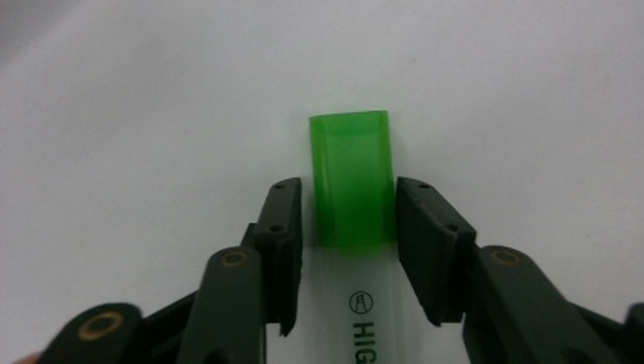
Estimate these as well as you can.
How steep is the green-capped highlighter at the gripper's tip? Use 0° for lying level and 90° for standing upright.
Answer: 4°.
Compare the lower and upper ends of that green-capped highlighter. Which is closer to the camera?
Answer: Upper.
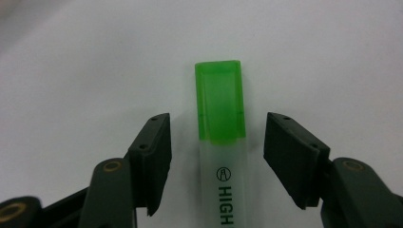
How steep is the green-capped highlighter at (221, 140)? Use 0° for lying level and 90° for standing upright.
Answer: 0°.
